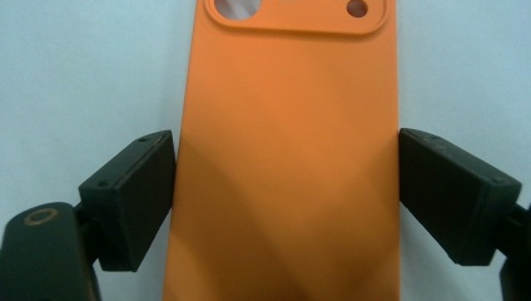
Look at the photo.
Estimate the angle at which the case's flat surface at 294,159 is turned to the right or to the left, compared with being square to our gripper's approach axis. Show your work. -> Normal (right, down, forward): x=-0.02, y=-0.15, z=-0.99
Fingers: x=-0.01, y=-0.31, z=0.95
Result: To the left by 2°
